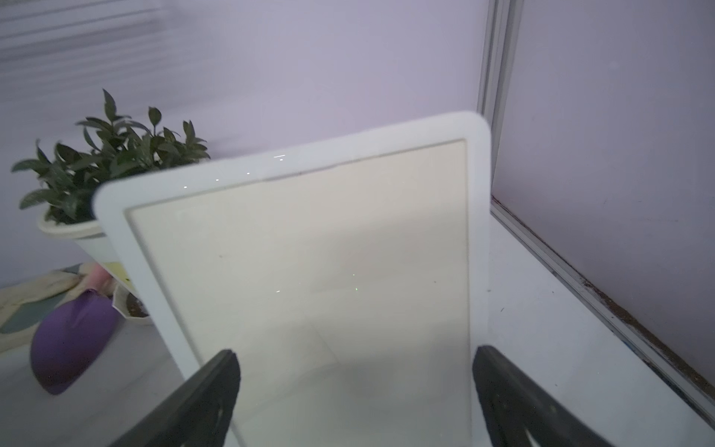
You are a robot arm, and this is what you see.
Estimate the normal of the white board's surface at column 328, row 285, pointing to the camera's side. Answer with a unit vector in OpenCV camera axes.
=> [0.14, 0.35, -0.93]
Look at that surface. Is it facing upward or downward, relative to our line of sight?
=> down
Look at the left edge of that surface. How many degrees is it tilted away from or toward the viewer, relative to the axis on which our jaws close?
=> 7 degrees toward
